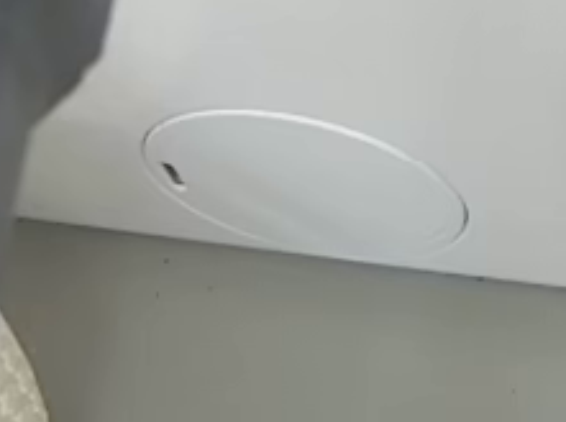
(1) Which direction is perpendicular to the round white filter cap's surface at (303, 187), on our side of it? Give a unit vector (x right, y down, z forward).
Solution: [-0.23, 0.91, -0.33]
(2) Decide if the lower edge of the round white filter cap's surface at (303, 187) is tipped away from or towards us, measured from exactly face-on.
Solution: away
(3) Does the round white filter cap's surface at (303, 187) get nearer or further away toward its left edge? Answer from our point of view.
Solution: further away
